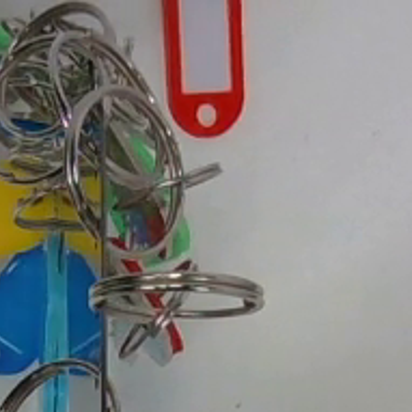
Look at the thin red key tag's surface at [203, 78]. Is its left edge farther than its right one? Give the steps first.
Normal (right, down, forward): [0.30, -0.12, -0.95]
Result: No.

